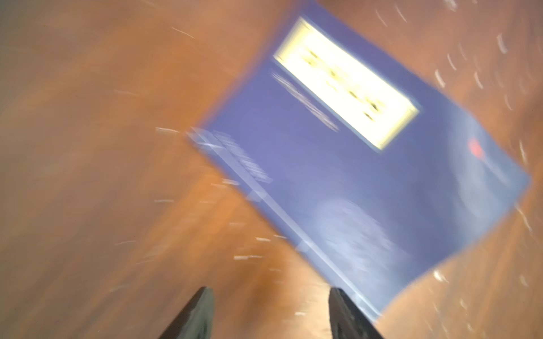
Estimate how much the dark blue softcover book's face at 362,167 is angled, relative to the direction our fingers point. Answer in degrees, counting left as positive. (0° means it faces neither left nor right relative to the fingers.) -3
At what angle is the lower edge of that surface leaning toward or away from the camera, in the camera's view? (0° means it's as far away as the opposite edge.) toward by 14°
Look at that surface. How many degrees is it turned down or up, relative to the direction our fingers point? up by 37°
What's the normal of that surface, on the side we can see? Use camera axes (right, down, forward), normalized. [0.05, -0.21, -0.98]
